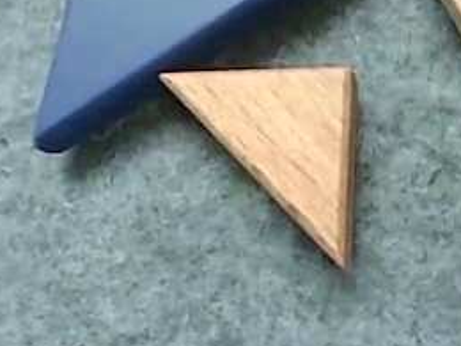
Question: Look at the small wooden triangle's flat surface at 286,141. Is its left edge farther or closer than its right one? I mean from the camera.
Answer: Farther

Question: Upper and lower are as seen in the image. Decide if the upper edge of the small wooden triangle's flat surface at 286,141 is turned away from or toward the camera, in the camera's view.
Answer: Away

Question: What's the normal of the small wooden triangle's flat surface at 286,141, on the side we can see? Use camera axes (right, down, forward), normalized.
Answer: (-0.30, -0.27, -0.92)

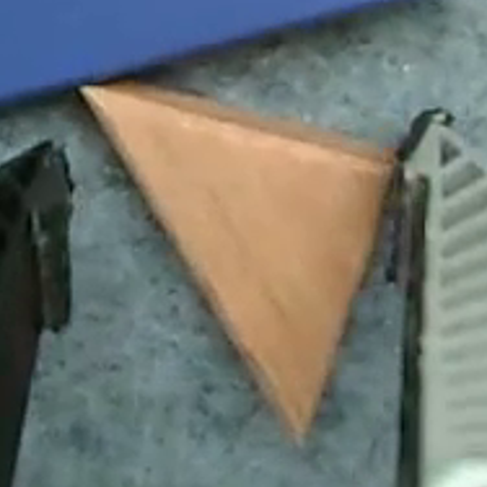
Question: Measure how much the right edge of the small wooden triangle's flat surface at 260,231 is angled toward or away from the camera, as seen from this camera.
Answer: Away by 5 degrees

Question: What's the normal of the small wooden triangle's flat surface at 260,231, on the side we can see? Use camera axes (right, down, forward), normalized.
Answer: (0.07, 0.41, -0.91)

